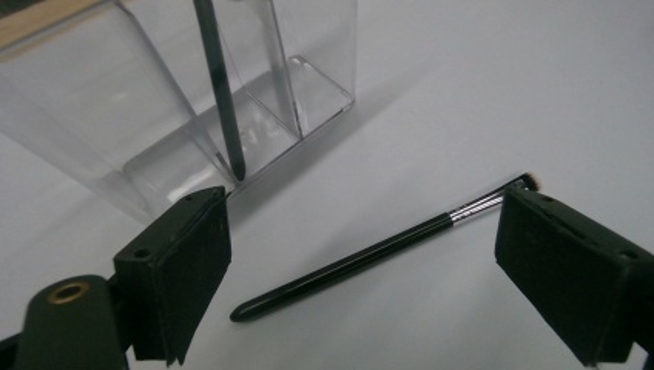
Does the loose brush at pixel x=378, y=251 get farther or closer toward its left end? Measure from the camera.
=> Closer.
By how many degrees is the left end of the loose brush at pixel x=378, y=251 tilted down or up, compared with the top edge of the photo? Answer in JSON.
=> {"direction": "down", "degrees": 24}
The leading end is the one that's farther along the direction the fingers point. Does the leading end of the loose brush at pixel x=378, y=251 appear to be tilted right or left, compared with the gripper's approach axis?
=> Right.
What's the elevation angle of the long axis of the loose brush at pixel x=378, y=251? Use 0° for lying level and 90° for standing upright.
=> 1 deg.
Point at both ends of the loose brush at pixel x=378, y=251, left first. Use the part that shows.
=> x=230, y=318 and x=534, y=180
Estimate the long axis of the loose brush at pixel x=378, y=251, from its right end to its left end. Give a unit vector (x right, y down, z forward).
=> (-0.91, 0.37, -0.15)
